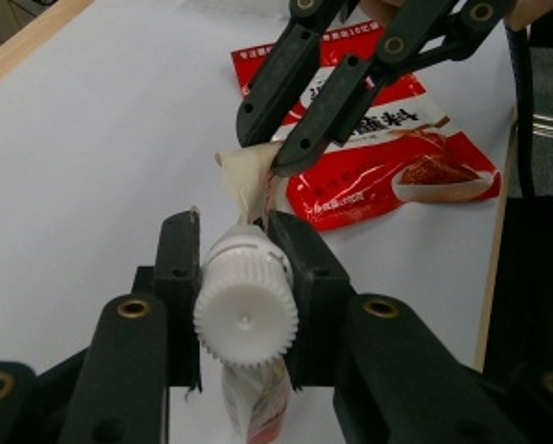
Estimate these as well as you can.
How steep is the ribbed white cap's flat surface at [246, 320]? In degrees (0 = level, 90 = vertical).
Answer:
44°
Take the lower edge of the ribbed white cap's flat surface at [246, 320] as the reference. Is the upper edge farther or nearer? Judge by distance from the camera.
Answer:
Nearer
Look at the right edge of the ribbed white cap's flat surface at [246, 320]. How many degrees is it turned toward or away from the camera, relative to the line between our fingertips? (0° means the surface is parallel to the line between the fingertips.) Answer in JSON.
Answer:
{"direction": "toward", "degrees": 1}
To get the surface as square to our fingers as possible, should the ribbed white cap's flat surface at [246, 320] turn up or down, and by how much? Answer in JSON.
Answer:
{"turn": "down", "degrees": 9}
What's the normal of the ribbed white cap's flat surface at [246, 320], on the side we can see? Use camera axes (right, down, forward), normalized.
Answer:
[0.18, 0.16, -0.97]
